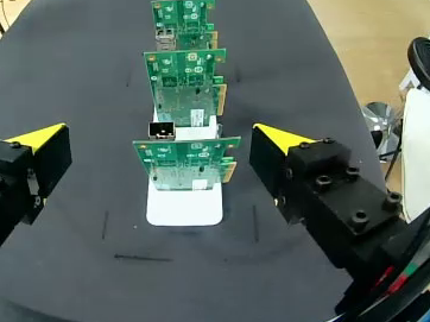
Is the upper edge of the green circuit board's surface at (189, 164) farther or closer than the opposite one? Closer.
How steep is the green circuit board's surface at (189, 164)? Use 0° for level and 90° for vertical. 89°.
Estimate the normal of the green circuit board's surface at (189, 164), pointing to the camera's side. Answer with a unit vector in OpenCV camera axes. (0.06, 0.93, -0.36)
